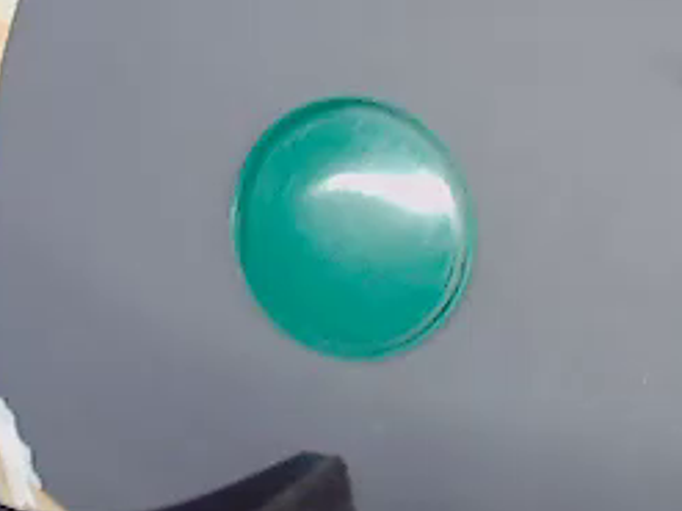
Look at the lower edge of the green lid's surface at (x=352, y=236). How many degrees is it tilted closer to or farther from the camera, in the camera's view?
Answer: 3° closer to the camera
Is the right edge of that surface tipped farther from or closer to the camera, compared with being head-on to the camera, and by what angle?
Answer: 14° closer to the camera
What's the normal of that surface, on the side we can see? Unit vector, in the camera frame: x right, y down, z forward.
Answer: x=-0.26, y=-0.03, z=-0.97
